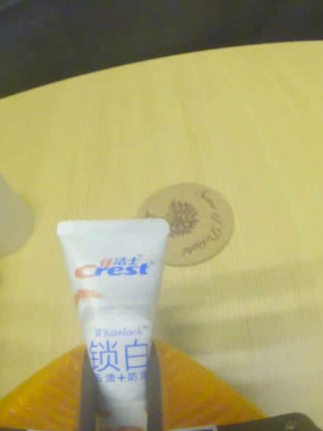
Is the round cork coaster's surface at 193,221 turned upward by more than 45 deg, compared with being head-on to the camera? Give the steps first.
Normal (right, down, forward): [-0.16, -0.54, -0.82]
Result: No.
